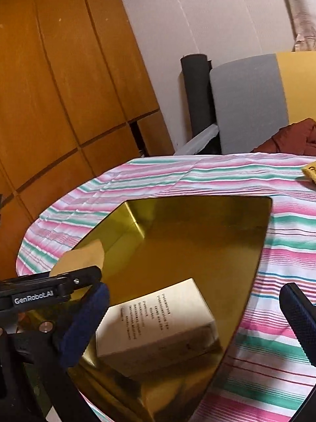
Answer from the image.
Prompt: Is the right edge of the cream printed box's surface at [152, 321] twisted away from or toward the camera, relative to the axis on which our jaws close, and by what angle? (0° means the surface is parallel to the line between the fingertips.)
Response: 12° toward

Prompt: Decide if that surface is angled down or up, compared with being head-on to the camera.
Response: Up

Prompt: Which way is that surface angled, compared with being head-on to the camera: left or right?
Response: Left

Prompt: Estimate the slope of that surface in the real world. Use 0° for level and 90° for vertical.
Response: 7°

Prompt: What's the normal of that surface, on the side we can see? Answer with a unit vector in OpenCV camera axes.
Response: x=-0.28, y=-0.87, z=-0.40

